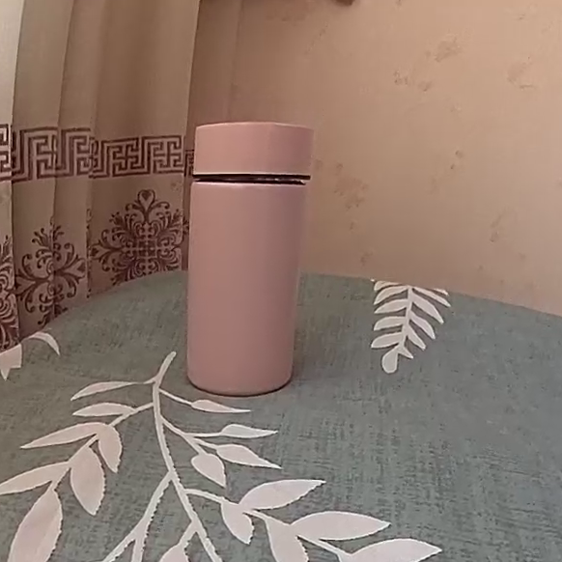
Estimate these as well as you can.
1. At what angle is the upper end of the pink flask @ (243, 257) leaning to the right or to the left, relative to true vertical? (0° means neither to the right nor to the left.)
2 degrees left
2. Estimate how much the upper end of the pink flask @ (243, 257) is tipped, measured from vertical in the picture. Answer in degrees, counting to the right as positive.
2
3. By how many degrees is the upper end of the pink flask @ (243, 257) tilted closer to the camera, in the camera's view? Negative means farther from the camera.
11
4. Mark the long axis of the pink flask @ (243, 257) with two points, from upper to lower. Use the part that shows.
(251, 122) and (239, 395)
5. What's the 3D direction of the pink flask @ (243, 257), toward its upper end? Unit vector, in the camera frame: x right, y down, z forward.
x=0.05, y=-0.97, z=-0.22
